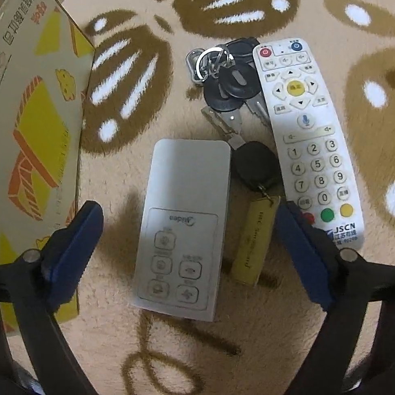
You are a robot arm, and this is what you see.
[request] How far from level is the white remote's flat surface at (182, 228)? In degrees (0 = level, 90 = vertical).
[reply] 2 deg
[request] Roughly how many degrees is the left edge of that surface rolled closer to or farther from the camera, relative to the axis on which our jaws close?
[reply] 16 deg farther from the camera
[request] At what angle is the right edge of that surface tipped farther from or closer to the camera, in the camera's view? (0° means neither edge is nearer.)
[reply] 18 deg closer to the camera
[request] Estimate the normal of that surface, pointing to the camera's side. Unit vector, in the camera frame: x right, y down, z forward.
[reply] [-0.25, -0.15, -0.96]
